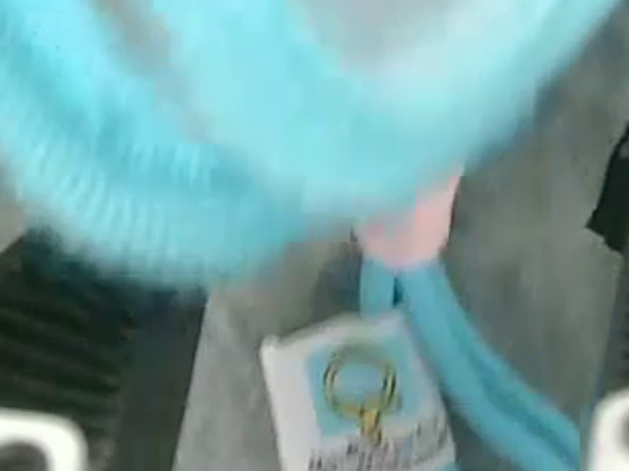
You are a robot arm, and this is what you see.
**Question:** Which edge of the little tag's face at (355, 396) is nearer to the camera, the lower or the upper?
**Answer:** upper

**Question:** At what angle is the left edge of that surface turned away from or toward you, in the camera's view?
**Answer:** 14 degrees toward

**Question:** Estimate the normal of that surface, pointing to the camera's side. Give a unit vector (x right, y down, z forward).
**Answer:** x=0.19, y=0.09, z=-0.98

